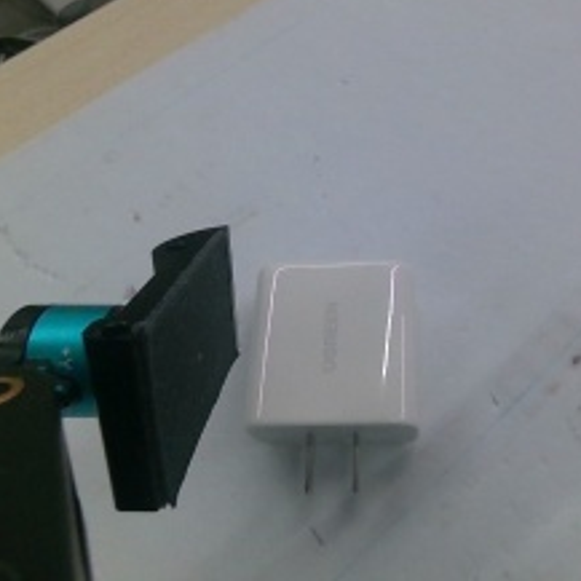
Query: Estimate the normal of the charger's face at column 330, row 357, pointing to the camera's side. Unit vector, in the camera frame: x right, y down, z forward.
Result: x=-0.12, y=-0.46, z=-0.88
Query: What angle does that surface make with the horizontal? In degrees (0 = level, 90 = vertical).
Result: 3 degrees
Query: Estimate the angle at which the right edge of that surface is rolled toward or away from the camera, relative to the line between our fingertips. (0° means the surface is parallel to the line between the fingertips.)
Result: 0 degrees
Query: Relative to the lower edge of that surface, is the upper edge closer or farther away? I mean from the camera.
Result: farther away
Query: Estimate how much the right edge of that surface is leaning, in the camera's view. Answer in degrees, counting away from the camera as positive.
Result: -4
